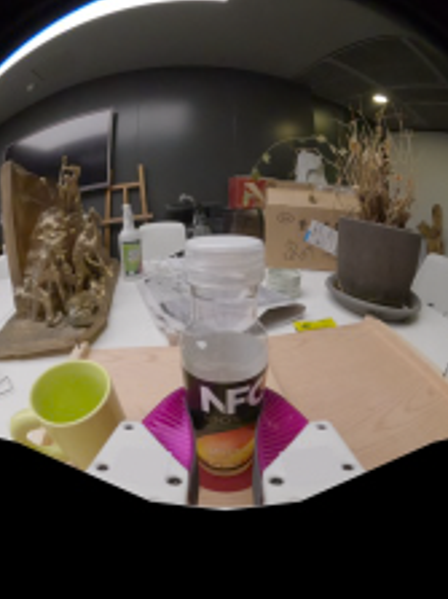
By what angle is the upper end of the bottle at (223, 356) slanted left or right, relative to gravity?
1° right

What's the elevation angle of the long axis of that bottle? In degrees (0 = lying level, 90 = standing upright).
81°

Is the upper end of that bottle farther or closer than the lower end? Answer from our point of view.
closer

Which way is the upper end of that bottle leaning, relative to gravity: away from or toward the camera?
away from the camera

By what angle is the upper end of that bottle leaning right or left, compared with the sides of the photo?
1° right

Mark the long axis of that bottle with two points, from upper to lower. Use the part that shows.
(224, 235) and (221, 474)

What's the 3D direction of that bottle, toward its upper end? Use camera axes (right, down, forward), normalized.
x=0.01, y=-0.97, z=-0.25

